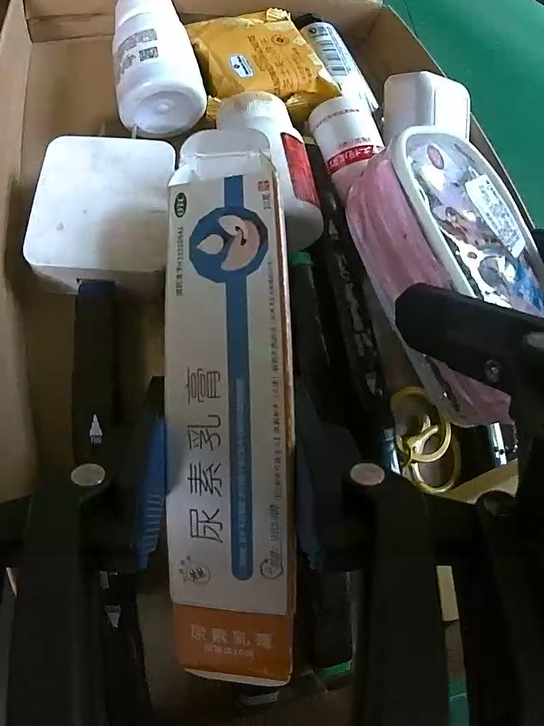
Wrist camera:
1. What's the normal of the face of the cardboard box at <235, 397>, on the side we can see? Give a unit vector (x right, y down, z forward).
[-0.25, -0.10, -0.96]
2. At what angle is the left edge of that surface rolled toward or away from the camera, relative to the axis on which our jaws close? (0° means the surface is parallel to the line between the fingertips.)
21° away
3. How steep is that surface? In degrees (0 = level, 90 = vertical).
30°
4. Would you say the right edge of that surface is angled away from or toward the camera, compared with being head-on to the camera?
Toward
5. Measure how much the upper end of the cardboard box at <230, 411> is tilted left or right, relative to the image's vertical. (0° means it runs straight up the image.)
0°
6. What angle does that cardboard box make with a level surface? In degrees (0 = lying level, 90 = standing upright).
7°
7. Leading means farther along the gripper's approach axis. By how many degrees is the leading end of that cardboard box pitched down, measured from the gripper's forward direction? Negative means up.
-57
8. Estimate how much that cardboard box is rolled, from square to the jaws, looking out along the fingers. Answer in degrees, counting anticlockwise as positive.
0
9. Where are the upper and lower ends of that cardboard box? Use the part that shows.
<231, 131> and <228, 686>
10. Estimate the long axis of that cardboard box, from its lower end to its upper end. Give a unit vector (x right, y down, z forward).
[-0.01, -0.99, 0.11]
